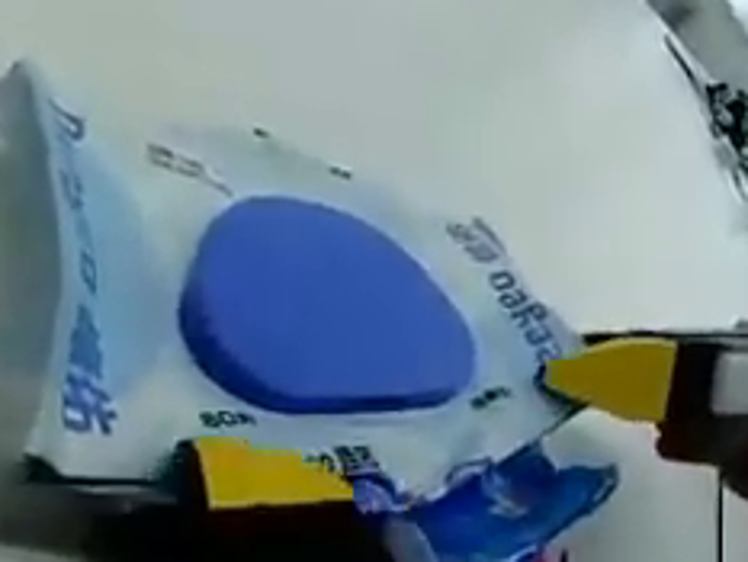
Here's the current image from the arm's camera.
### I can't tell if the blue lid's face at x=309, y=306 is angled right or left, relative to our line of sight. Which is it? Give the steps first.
Normal (right, down, forward): [0.68, -0.50, -0.54]
Result: Right.

